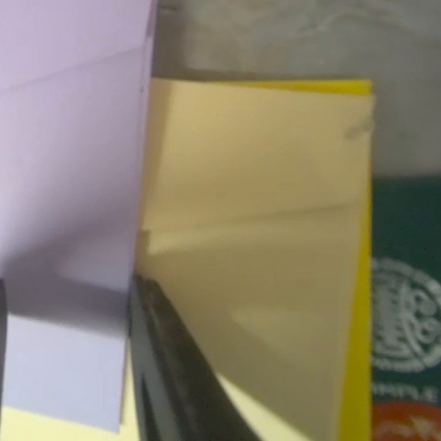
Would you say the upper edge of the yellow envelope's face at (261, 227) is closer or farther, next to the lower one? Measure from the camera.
closer
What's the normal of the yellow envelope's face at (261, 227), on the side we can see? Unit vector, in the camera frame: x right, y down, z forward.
[0.00, 0.45, -0.89]
